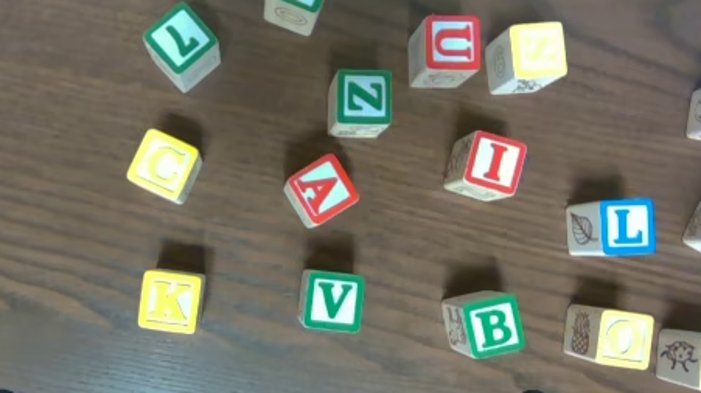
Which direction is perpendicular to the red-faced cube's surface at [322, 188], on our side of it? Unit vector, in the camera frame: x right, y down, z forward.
x=0.20, y=-0.10, z=-0.98
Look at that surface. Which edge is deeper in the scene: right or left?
the right edge
